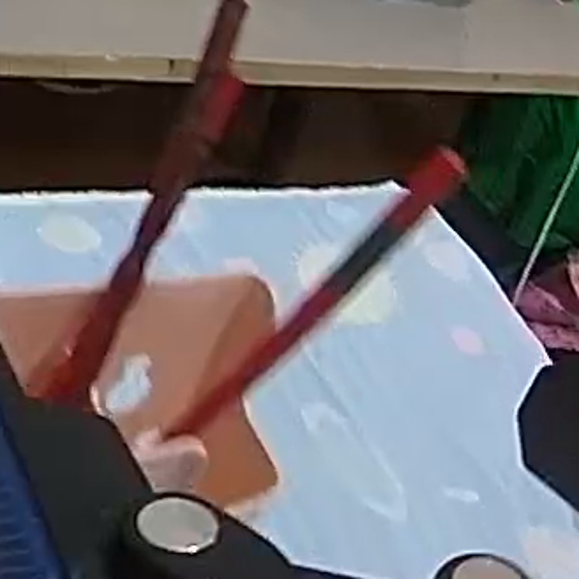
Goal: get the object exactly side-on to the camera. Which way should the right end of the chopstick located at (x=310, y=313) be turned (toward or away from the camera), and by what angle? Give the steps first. Ends: right (x=458, y=156); left (x=150, y=459)
Axis, left to right (right, down, forward): x=0.67, y=-0.64, z=-0.37
Result: turn it 23° away from the camera
